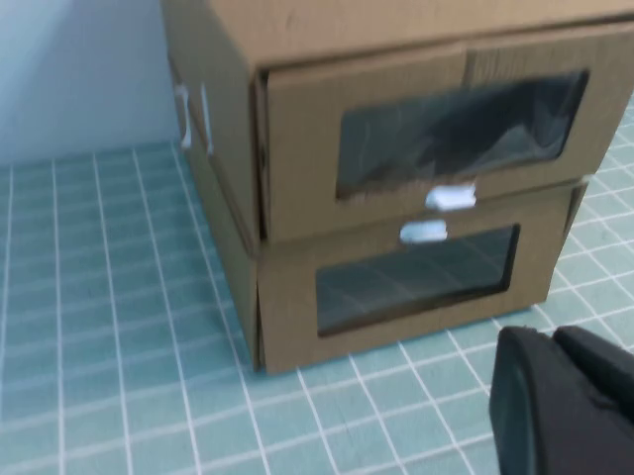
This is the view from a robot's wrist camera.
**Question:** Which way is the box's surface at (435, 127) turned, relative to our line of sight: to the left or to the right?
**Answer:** Right

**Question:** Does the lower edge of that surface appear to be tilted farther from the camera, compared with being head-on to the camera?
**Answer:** Yes

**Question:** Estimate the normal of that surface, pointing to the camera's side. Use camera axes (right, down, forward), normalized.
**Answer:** (0.34, 0.65, -0.68)

